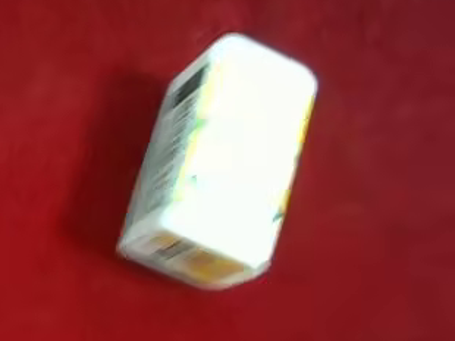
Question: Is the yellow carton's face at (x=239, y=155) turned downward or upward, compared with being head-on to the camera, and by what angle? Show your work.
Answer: Normal (right, down, forward): x=0.47, y=-0.31, z=-0.83
Result: 22° upward

